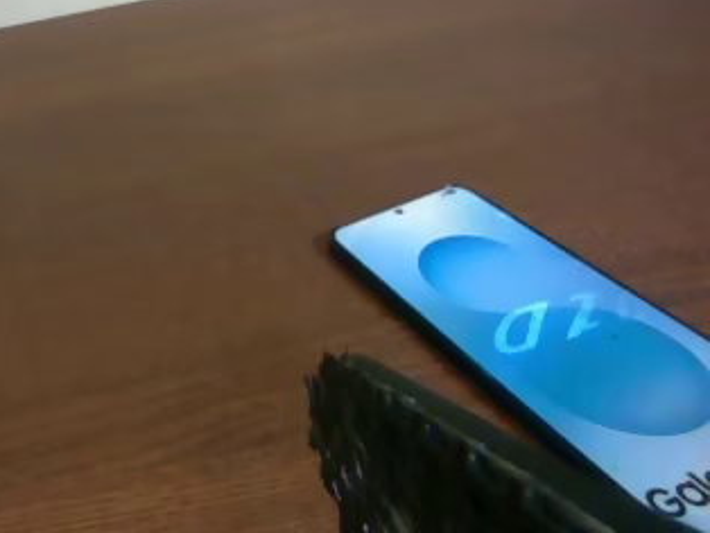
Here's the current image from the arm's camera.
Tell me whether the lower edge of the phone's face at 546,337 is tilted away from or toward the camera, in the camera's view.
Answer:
Toward.
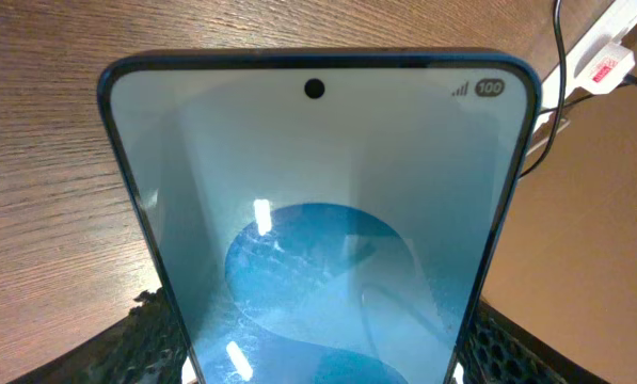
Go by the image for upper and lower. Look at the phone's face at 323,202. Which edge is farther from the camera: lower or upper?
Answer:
Lower.
